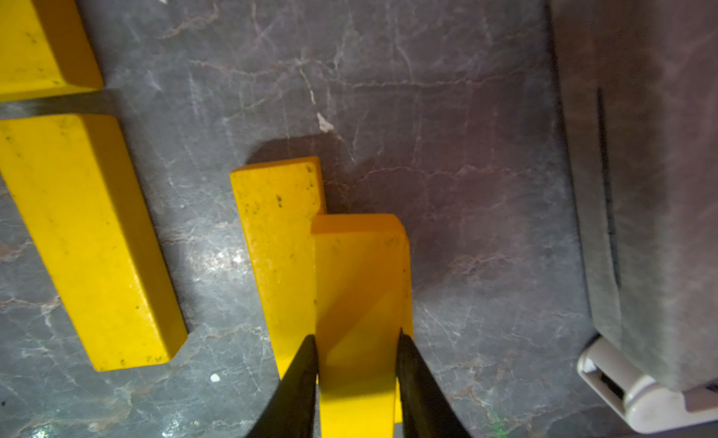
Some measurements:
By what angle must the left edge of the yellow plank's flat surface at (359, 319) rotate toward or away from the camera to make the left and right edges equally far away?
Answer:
turn it 8° away from the camera
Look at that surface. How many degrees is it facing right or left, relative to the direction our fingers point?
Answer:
6° right
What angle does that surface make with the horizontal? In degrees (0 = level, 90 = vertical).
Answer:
3°
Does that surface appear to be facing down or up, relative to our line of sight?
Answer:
down
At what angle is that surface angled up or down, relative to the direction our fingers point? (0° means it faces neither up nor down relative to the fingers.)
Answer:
13° up
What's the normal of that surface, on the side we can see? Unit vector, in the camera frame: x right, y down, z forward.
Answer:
[0.11, 0.27, -0.96]
